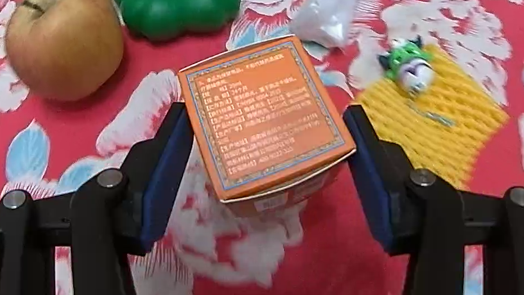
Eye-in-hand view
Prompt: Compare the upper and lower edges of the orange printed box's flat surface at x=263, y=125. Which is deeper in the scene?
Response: the upper edge

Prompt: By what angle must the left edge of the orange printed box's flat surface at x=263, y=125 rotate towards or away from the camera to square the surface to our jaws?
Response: turn it 1° towards the camera

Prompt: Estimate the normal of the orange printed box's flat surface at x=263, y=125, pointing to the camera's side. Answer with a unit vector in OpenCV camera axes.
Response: x=-0.03, y=-0.35, z=-0.94

